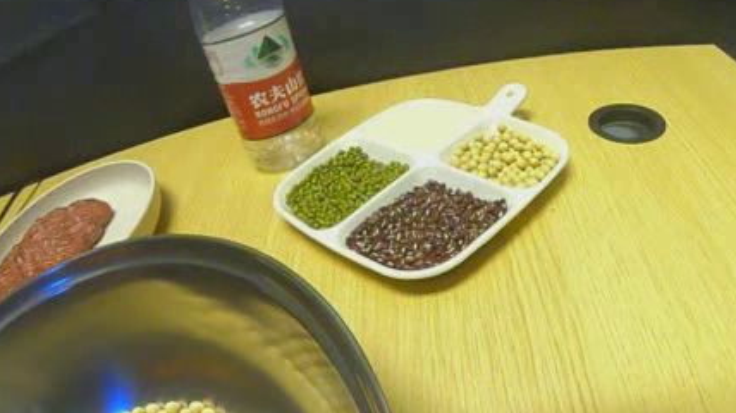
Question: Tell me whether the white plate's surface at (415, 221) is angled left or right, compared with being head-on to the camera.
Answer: left

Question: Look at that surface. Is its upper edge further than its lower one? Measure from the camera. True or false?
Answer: true

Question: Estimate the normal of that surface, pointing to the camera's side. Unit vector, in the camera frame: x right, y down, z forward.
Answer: [-0.32, -0.73, -0.60]

